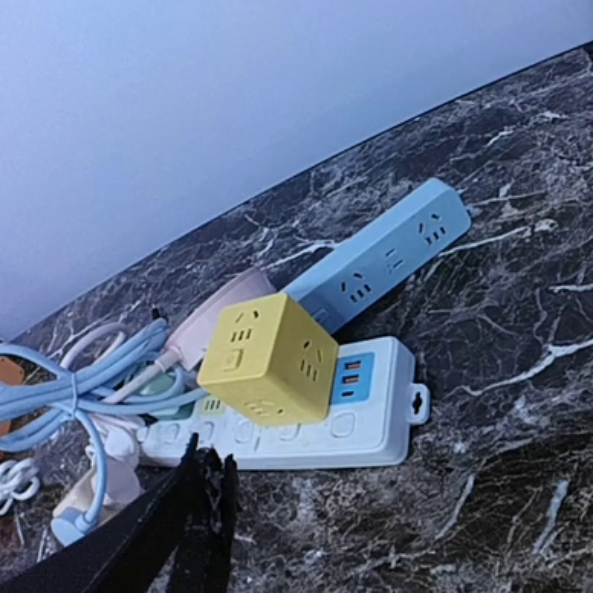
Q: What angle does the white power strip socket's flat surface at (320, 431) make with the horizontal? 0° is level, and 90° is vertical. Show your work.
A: Normal (right, down, forward): x=-0.59, y=-0.55, z=-0.59
Up: x=-0.59, y=-0.55, z=-0.59
Result: 0°.
